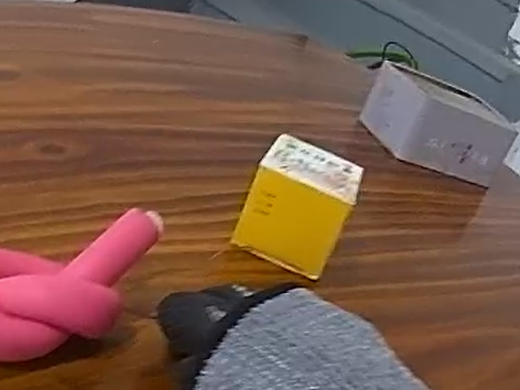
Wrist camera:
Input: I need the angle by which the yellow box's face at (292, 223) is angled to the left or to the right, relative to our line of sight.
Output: 10 deg left
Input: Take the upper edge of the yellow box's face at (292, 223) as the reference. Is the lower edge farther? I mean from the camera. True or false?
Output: true
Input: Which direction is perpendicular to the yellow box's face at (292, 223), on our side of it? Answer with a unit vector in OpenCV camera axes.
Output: x=-0.20, y=0.33, z=-0.92
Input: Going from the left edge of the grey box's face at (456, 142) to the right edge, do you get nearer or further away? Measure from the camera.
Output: further away
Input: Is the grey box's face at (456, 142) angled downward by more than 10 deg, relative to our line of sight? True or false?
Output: true
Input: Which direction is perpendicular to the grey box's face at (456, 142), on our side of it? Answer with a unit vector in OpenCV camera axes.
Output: x=0.30, y=0.44, z=-0.85
